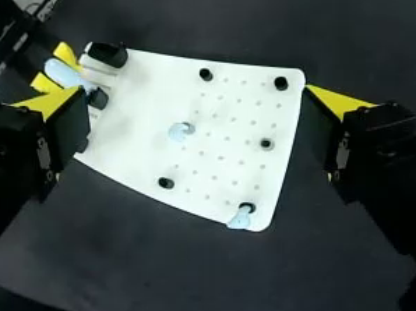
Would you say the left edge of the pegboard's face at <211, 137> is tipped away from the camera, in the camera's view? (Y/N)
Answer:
Y
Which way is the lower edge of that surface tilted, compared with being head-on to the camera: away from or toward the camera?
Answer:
toward the camera
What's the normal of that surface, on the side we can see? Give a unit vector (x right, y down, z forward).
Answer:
[-0.35, -0.18, -0.92]
